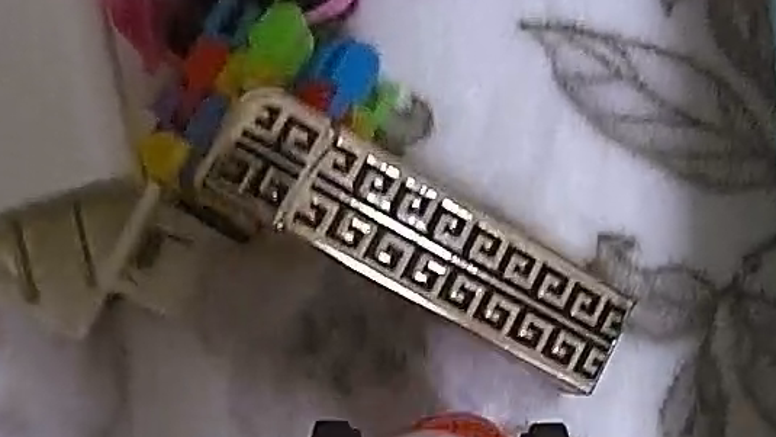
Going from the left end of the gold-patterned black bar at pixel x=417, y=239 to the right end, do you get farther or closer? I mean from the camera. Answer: Farther
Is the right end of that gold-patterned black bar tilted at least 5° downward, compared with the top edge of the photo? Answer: Yes
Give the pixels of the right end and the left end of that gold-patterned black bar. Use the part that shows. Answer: x=615, y=347 and x=220, y=131
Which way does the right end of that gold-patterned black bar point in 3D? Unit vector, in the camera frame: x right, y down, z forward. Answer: [0.85, 0.47, 0.22]
